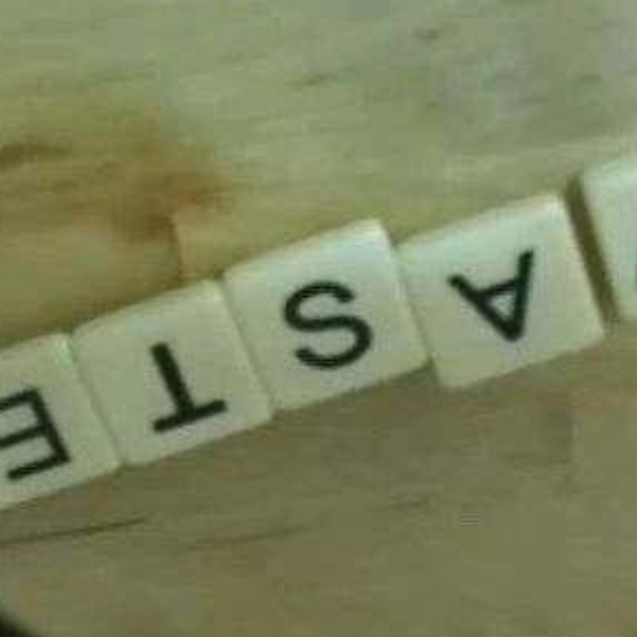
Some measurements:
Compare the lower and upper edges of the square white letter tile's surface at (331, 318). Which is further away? the lower edge
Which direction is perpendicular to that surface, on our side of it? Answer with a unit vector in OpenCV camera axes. (0.13, 0.45, -0.88)
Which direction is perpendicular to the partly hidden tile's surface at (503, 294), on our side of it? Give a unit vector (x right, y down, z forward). (0.13, 0.45, -0.88)
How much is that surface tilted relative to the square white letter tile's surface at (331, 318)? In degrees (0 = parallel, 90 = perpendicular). 0°
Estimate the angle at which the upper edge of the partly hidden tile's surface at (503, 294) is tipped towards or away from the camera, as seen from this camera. 27° towards the camera
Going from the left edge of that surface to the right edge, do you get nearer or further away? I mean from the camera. further away
